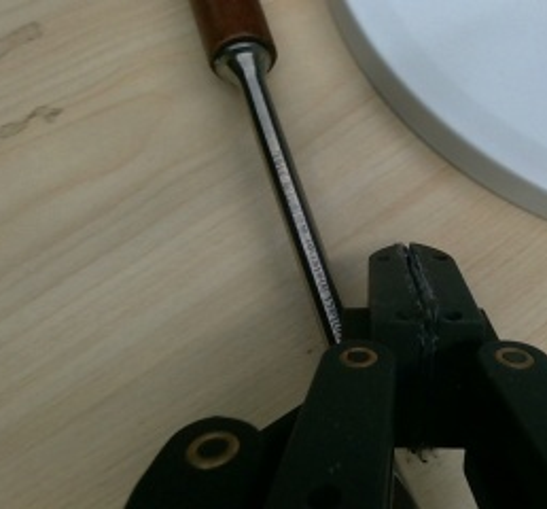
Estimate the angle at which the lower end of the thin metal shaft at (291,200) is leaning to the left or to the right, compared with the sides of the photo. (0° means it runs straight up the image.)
to the right by 18 degrees

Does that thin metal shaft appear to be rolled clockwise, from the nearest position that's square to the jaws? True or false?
false

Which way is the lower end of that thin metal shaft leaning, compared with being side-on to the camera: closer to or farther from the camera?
closer to the camera

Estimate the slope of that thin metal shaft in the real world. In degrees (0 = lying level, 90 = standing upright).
4 degrees

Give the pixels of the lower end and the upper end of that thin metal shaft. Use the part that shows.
(339,342) and (239,43)

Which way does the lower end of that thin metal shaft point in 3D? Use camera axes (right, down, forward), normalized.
x=0.30, y=0.93, z=-0.20

